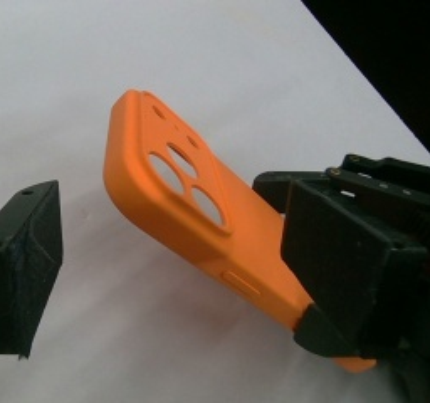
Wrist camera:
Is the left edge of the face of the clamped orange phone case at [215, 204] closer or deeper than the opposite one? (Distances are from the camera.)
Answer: closer
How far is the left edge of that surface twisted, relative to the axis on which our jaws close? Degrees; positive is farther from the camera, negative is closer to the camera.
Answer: -44
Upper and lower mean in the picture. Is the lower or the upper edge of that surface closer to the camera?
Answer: lower
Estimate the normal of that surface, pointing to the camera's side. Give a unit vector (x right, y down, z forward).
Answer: (0.78, -0.55, -0.31)
